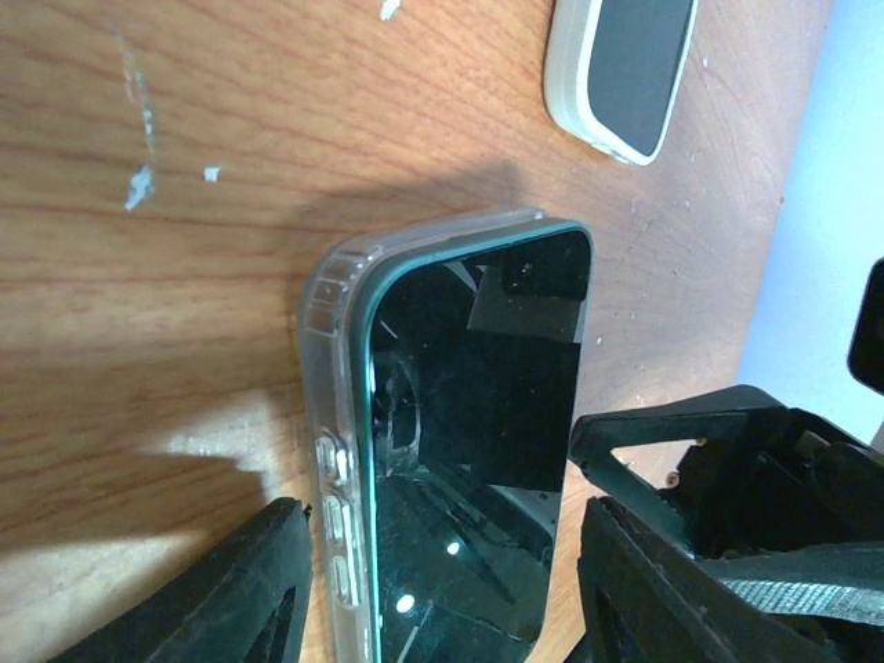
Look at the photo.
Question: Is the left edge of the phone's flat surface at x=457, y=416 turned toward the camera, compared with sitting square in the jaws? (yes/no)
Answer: yes

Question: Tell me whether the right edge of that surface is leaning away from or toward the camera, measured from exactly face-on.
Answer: away

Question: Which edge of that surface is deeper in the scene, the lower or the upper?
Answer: lower

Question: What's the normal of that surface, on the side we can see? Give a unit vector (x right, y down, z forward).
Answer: (0.74, 0.24, -0.63)

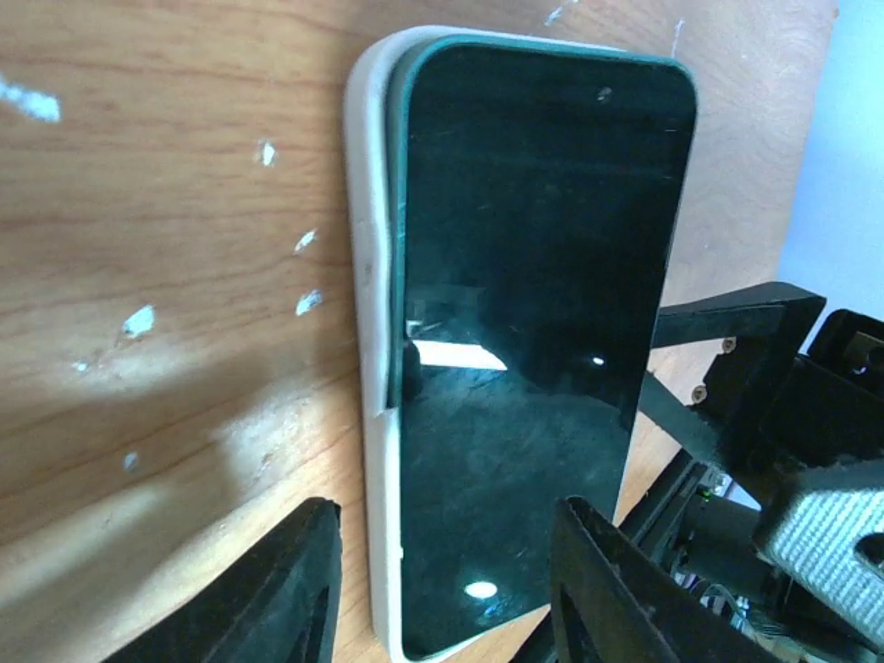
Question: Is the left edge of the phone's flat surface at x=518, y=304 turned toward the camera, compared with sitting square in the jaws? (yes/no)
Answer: yes

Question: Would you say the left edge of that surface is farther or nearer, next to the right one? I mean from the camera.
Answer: nearer

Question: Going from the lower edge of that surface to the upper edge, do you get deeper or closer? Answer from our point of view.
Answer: closer

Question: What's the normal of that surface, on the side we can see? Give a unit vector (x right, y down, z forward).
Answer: (0.45, 0.35, -0.82)

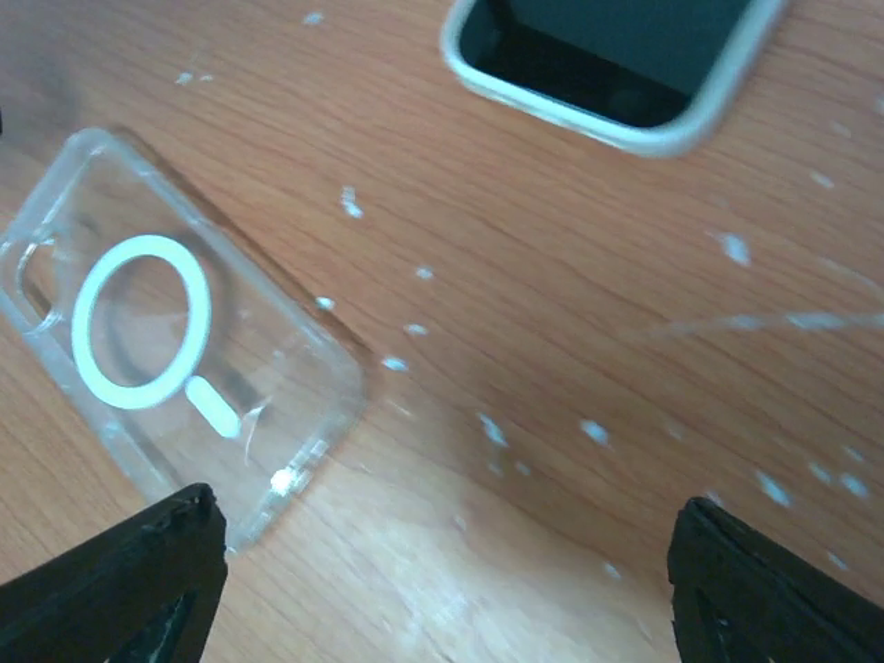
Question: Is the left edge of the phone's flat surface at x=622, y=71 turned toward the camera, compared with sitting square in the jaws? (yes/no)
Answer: no

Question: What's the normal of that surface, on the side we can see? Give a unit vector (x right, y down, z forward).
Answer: (-0.34, -0.10, -0.93)

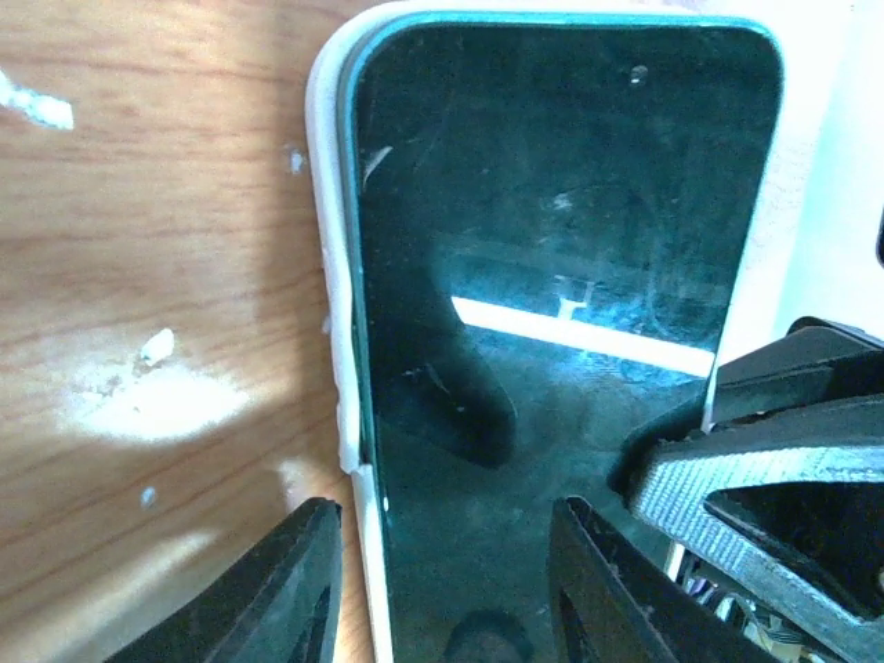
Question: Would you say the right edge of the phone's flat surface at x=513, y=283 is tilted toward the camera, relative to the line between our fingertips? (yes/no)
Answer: no

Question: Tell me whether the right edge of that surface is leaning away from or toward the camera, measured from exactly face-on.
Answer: away

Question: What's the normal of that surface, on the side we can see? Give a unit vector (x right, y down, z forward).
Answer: (0.32, 0.37, -0.87)

